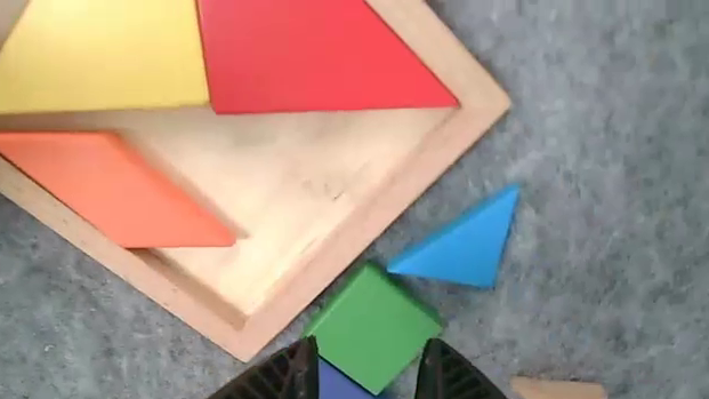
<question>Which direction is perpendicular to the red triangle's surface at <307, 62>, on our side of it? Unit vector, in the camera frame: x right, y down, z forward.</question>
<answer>(0.05, 0.28, -0.96)</answer>
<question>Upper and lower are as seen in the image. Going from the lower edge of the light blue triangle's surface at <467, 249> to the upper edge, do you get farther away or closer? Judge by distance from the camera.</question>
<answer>Closer</answer>
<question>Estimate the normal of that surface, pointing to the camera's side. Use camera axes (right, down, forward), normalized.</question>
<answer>(-0.02, 0.25, -0.97)</answer>
